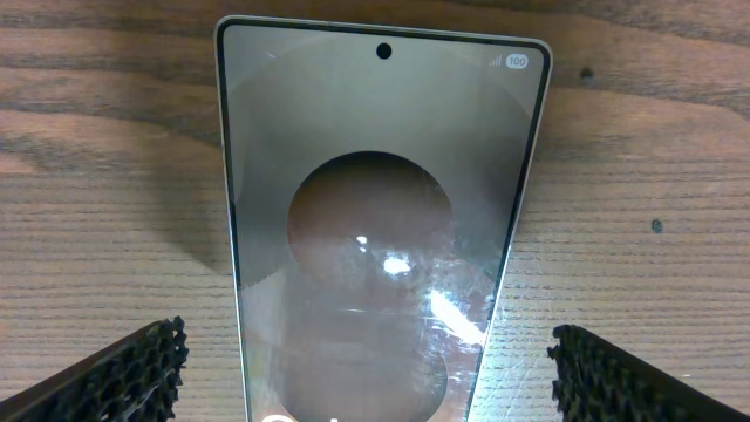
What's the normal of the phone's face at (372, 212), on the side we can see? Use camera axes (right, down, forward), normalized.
[0.02, 0.35, -0.94]
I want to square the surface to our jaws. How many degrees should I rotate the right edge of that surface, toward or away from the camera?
Turn it 2 degrees toward the camera
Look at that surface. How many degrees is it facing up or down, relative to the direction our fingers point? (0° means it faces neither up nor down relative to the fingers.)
6 degrees up
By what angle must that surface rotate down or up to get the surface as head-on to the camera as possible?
Turn it 21 degrees up
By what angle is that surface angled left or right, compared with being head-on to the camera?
1 degree right
